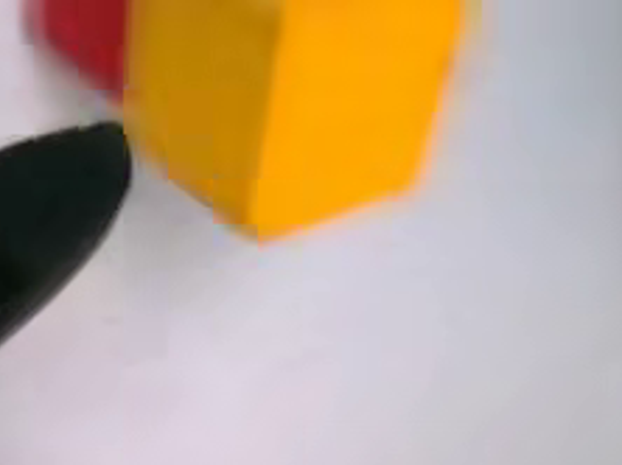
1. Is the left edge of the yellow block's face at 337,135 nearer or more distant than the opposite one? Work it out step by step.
Normal (right, down, forward): x=0.60, y=0.47, z=-0.64
Result: nearer
